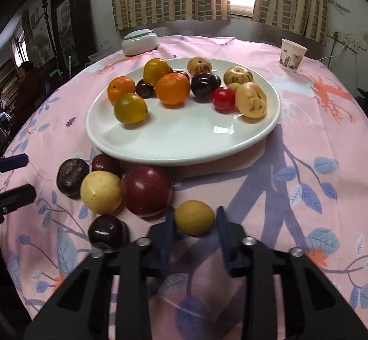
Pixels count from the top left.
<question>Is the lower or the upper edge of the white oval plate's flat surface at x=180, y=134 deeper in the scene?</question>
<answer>The upper edge.</answer>
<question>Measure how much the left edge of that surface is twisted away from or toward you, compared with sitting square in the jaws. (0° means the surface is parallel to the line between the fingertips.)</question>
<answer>Away from me by 2°.</answer>
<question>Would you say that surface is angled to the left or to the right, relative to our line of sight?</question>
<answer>To the left.</answer>
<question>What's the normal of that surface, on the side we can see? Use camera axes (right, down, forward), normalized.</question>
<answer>(-0.10, -0.57, -0.82)</answer>
